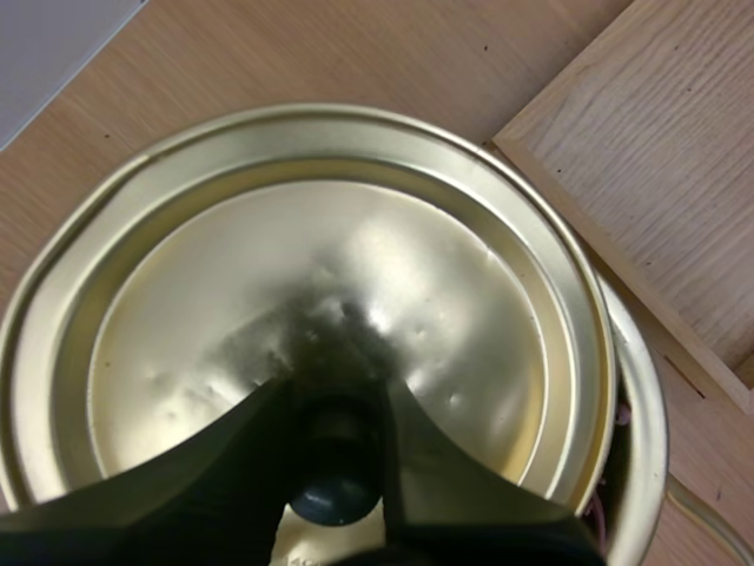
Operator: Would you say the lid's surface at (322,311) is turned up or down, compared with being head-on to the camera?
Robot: Down.
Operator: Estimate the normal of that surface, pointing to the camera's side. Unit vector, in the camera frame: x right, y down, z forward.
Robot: (0.04, 0.08, -1.00)
